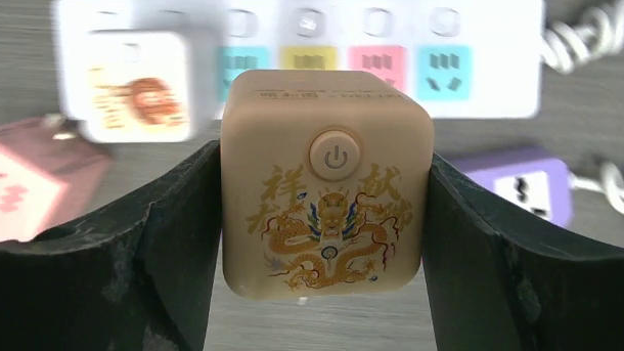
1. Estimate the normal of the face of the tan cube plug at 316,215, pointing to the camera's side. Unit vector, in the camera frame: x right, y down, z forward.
x=0.09, y=0.36, z=-0.93
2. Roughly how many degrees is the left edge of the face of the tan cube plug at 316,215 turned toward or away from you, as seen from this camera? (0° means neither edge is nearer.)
toward me by 6°
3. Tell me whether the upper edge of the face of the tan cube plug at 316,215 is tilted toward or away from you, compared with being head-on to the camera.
toward me
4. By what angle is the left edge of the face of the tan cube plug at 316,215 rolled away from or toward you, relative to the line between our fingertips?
toward me by 7°
